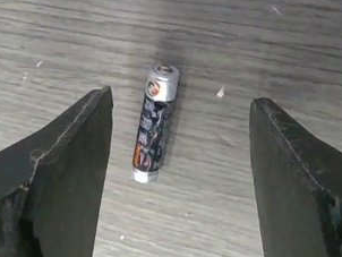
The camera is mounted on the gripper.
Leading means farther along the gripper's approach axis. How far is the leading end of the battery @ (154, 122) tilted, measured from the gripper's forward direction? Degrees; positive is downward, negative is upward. -60
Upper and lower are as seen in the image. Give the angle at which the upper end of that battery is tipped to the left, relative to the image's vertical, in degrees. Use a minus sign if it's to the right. -11
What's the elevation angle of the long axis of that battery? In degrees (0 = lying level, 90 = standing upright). 2°
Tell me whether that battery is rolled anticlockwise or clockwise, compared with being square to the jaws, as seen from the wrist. clockwise
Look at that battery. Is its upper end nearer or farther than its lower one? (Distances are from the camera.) nearer
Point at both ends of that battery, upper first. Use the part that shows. (166, 64) and (142, 182)
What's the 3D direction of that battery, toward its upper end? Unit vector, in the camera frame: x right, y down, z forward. (0.18, -0.85, -0.49)
